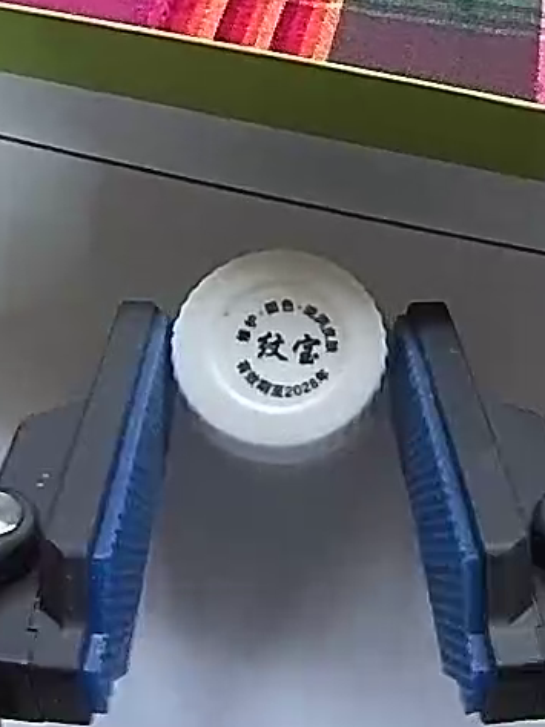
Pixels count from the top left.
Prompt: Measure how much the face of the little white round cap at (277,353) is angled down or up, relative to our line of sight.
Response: up by 20 degrees

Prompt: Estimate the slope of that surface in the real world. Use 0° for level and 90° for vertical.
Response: 0 degrees

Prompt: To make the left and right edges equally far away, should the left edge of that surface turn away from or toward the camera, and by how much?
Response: turn it toward the camera by 3 degrees

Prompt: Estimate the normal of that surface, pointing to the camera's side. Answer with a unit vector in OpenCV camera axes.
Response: [-0.05, -0.34, -0.94]

